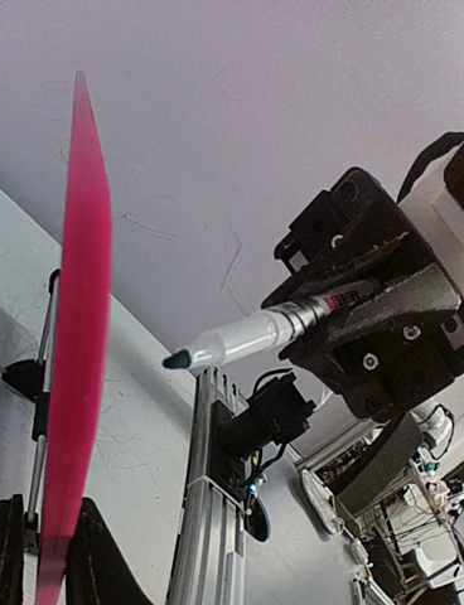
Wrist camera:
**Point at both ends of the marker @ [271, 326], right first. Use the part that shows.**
[378, 280] and [163, 367]

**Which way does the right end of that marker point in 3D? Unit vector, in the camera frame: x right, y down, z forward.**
(0.59, -0.16, 0.79)

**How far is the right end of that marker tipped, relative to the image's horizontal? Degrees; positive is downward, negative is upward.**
-22

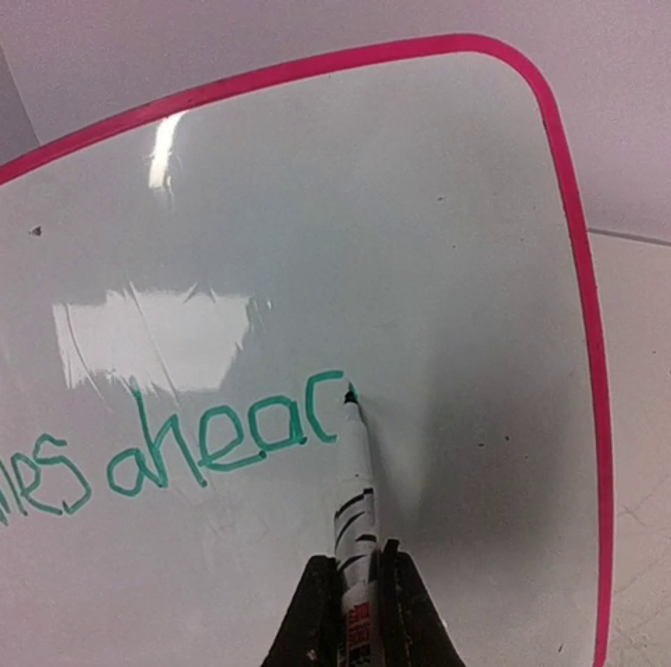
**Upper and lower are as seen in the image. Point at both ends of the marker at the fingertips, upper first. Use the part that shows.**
[351, 384] and [363, 666]

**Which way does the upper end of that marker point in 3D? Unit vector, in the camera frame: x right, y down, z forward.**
(0.01, -0.32, 0.95)

